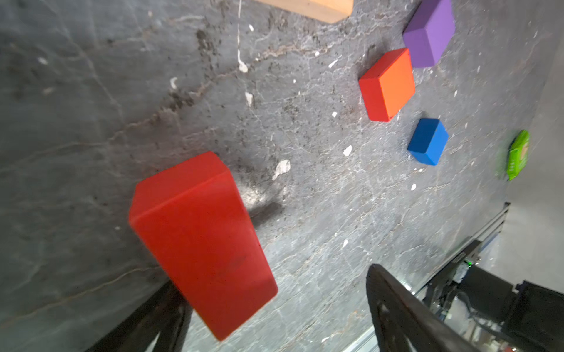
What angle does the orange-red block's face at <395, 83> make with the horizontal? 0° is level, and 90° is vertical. 1°
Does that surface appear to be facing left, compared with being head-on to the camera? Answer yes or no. no
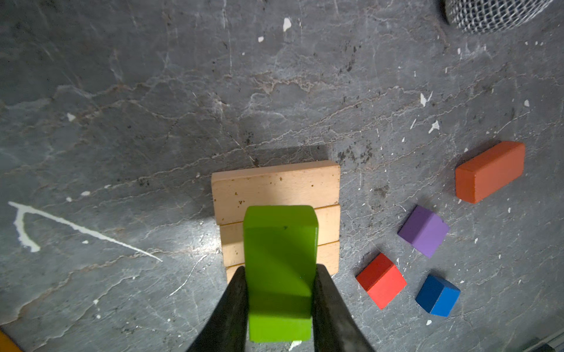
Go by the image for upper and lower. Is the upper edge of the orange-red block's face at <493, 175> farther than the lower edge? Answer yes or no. no
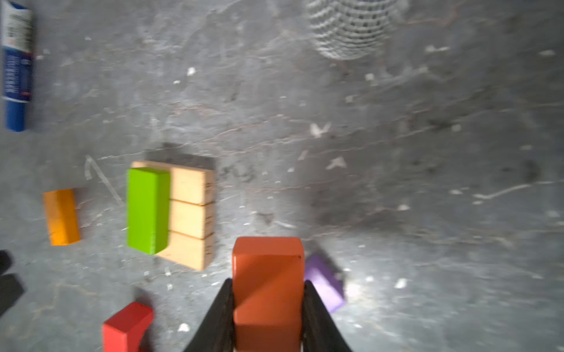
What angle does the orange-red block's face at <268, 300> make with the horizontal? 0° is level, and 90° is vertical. 19°
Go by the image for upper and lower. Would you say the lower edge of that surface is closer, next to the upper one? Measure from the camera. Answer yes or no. no
